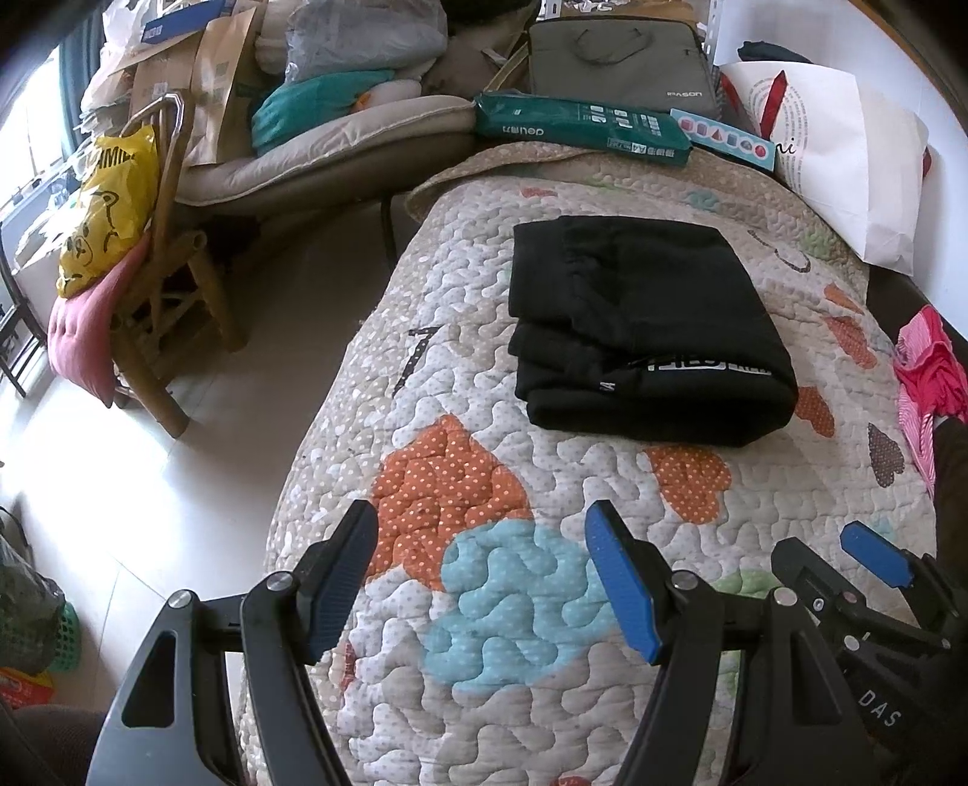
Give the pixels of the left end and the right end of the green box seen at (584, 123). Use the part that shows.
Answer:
(474, 114) and (690, 148)
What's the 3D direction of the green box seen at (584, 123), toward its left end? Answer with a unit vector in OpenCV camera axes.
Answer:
x=-0.98, y=-0.16, z=0.13
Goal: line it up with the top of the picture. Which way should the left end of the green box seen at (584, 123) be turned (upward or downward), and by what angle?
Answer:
turn it down by 9 deg
